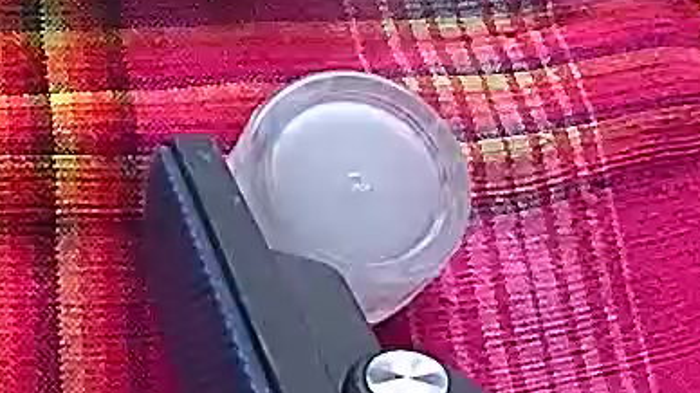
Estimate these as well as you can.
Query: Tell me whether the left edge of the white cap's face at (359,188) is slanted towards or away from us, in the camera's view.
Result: towards
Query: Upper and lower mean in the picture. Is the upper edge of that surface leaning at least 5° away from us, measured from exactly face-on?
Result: yes
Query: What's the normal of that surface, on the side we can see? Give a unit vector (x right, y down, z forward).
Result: (0.31, -0.30, -0.90)
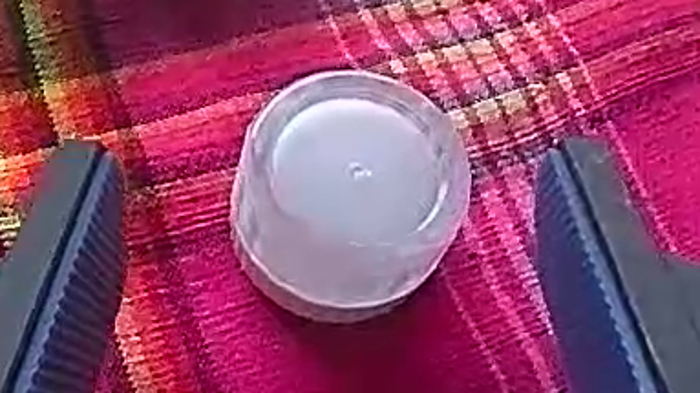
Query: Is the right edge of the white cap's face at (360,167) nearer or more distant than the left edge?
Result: more distant
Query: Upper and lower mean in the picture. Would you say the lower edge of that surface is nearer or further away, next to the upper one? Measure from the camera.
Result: nearer
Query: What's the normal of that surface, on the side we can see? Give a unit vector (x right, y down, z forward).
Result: (0.19, -0.34, -0.92)
